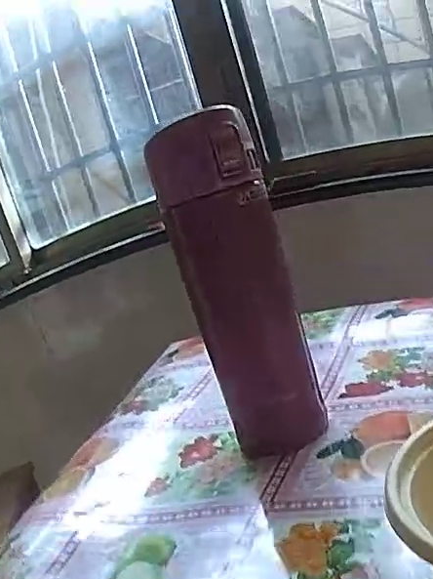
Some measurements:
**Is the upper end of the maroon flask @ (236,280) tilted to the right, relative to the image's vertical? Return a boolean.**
false

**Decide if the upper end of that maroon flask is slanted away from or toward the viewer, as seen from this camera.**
toward

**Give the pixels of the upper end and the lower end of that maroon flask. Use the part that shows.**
(193,112) and (282,453)

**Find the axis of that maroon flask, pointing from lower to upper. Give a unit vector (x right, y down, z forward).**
(-0.27, -0.94, -0.20)

